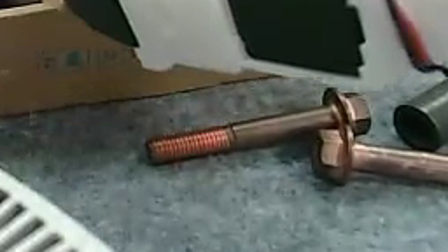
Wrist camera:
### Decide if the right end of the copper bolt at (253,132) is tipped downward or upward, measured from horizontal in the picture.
Up

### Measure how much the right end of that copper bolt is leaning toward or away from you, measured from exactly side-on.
Away by 14°

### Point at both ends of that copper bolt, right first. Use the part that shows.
(368,107) and (147,155)

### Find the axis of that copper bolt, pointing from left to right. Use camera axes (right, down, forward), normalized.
x=0.95, y=-0.24, z=0.22

